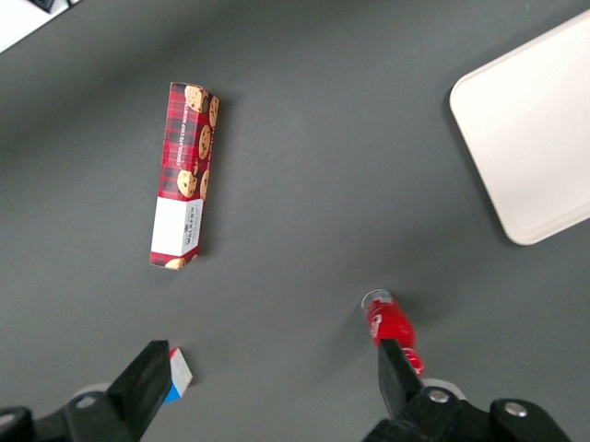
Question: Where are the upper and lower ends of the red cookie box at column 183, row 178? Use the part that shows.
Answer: column 196, row 85 and column 171, row 268

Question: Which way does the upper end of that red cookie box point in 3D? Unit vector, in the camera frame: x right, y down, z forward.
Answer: (0.17, -0.98, -0.09)

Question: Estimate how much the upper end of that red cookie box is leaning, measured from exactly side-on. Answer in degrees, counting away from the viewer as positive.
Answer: -1

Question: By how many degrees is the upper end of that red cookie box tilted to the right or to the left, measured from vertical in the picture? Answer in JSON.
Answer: {"direction": "right", "degrees": 8}

